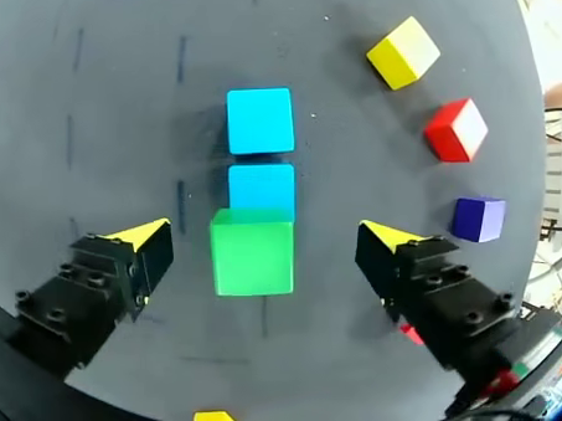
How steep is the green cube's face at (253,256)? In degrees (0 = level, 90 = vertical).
2°.

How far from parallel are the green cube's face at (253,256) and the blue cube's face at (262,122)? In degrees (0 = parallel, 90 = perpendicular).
2°.

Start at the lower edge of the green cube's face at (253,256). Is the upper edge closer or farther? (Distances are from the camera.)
Closer.

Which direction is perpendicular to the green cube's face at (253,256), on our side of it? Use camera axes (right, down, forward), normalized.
[0.15, 0.21, -0.97]

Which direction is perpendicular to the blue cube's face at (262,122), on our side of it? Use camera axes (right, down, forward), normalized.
[0.11, 0.20, -0.97]

